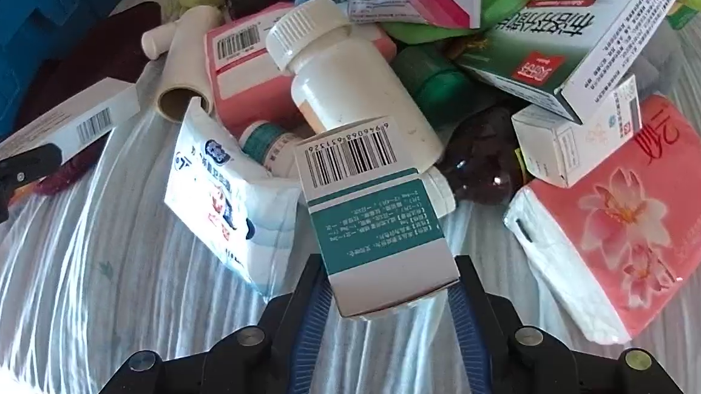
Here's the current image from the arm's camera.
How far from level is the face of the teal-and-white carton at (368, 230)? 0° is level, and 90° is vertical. 7 deg
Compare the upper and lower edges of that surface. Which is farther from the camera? the upper edge
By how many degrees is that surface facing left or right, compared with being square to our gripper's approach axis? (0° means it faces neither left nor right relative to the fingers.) left by 3 deg
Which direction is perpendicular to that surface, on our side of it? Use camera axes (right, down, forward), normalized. x=-0.14, y=-0.30, z=-0.94
